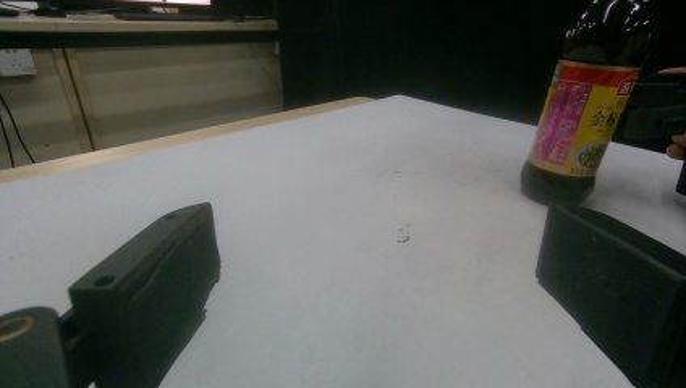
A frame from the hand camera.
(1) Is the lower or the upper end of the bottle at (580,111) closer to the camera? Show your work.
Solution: Ends: lower (546,204); upper (621,0)
Axis, upper to lower (right, down, forward): (-0.03, 0.87, 0.49)
Result: The upper end
